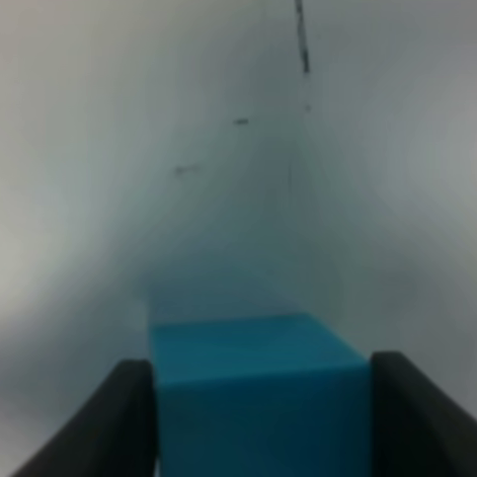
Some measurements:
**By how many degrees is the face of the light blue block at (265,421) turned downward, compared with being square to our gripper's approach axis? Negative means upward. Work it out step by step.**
Normal (right, down, forward): (0.18, 0.09, -0.98)
Fingers: (-0.04, -0.39, 0.92)
Result: -18

